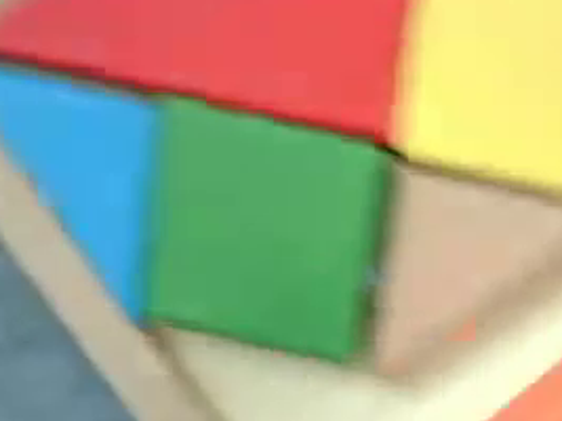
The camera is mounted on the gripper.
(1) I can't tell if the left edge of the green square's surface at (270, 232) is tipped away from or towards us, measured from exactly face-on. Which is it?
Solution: Away.
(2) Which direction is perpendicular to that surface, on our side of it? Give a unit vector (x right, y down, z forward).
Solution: x=-0.25, y=0.02, z=-0.97
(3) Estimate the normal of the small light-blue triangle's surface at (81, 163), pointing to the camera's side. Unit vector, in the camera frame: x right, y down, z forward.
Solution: x=-0.25, y=0.03, z=-0.97
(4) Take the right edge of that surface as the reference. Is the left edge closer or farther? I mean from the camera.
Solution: Farther.
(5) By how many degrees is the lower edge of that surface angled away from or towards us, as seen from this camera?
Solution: 0°.
